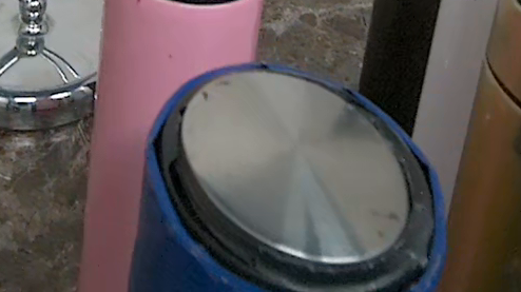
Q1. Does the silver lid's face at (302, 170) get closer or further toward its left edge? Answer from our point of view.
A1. closer

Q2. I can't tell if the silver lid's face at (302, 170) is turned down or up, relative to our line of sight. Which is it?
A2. up

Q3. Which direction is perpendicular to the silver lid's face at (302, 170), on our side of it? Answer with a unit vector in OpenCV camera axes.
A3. x=0.22, y=-0.69, z=-0.69

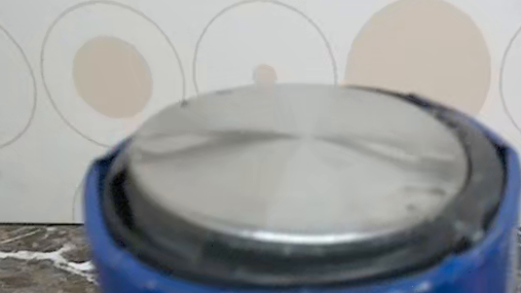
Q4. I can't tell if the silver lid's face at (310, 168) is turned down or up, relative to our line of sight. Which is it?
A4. up

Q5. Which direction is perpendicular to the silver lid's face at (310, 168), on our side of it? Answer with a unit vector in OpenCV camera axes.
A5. x=-0.02, y=-0.89, z=-0.45

